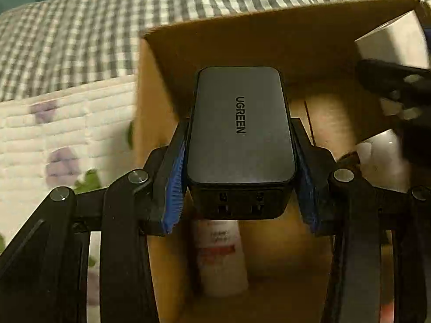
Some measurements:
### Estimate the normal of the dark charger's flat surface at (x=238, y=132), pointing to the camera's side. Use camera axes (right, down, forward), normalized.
x=-0.06, y=-0.50, z=-0.87

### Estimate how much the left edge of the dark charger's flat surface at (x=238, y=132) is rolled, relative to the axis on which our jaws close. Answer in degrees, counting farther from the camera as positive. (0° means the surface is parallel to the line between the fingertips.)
1

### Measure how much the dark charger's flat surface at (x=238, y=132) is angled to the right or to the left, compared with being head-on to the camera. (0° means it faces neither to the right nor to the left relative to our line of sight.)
0 deg

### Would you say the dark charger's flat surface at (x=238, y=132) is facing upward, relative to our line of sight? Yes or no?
yes

